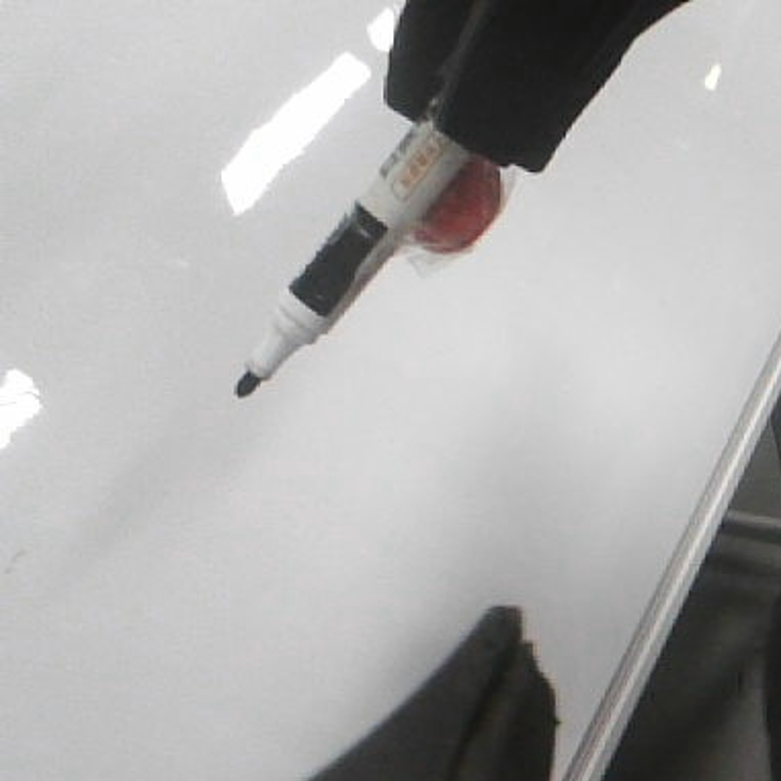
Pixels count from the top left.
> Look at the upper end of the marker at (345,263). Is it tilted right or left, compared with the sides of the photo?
right
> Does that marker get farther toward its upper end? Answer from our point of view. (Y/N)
N
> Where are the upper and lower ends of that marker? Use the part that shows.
(449,133) and (237,396)
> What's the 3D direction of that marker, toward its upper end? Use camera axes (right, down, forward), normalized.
(0.60, -0.74, -0.30)
